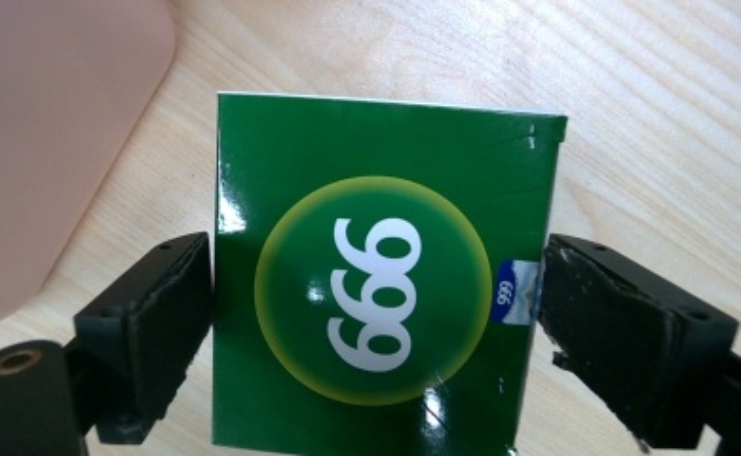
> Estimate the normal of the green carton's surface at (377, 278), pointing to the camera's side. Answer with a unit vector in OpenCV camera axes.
(0.01, 0.18, -0.98)
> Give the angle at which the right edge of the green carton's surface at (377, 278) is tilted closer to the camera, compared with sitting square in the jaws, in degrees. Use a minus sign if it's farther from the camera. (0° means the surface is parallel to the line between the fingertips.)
4
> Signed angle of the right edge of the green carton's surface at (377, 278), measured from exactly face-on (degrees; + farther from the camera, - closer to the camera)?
2
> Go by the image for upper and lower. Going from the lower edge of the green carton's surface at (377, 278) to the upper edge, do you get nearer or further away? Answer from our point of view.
Nearer
